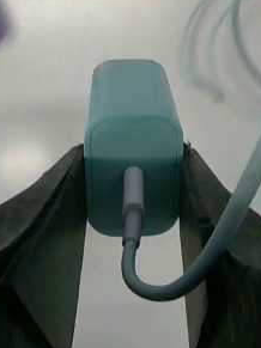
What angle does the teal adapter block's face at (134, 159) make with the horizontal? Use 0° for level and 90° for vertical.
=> 17 degrees
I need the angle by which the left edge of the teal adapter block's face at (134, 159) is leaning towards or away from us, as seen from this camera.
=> 2 degrees towards
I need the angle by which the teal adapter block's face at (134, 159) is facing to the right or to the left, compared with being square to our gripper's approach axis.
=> 5 degrees right
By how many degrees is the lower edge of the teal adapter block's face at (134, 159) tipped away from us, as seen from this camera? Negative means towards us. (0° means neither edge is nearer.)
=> 23
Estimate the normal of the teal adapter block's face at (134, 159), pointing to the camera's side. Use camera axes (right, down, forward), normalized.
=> [0.02, 0.42, -0.91]
